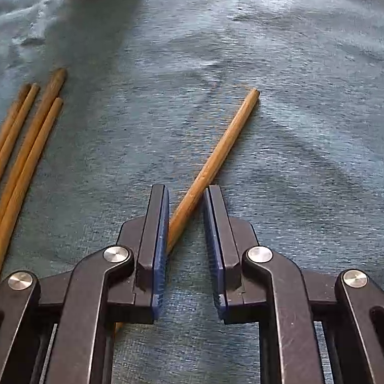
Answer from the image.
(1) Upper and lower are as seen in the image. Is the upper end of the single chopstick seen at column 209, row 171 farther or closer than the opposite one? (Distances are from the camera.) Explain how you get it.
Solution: Ends: upper column 257, row 89; lower column 159, row 250
Axis, lower to upper (right, down, forward): [0.52, -0.85, 0.11]
Result: farther
